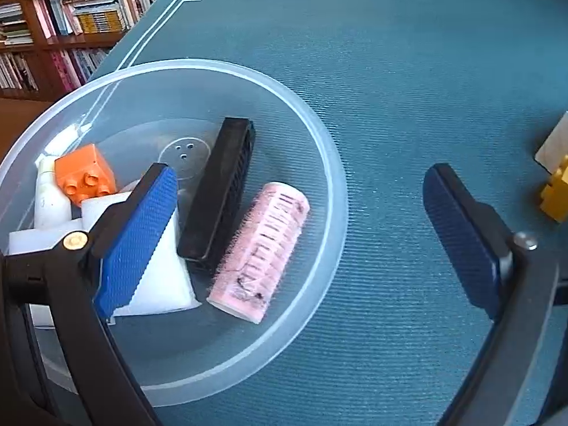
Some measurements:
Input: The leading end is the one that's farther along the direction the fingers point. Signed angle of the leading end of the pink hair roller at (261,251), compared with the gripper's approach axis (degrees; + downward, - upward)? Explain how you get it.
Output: Ends: upper (289,185); lower (232,315)
Axis, lower to upper (right, down, forward): [0.34, -0.83, 0.45]
Fingers: [0.03, -0.62, 0.79]
Result: -23
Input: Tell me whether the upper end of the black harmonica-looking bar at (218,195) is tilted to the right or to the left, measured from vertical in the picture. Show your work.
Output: Ends: upper (242,116); lower (196,273)
Result: Right
